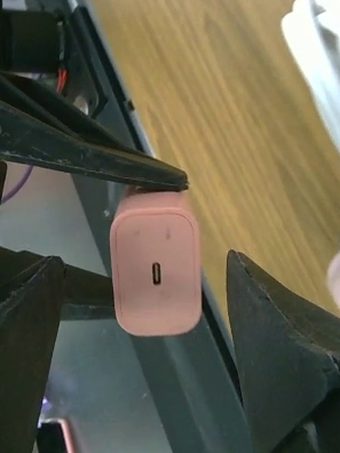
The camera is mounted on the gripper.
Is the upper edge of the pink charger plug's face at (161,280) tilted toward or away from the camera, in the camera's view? toward the camera
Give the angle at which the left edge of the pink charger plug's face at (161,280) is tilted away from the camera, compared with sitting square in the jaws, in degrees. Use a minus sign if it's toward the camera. 0
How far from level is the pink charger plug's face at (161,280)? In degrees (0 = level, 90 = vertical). 53 degrees
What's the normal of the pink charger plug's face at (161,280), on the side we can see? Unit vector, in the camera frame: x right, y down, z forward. [0.02, 0.28, -0.96]
